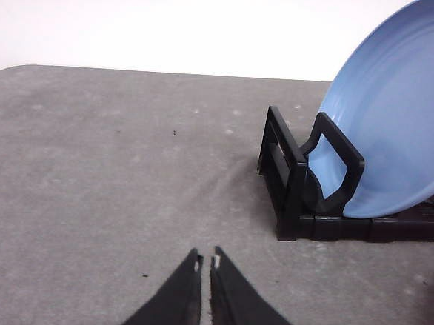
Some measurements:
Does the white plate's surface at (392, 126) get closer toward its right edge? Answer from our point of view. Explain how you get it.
Normal (right, down, forward): [-0.91, -0.32, -0.25]
Result: Yep.

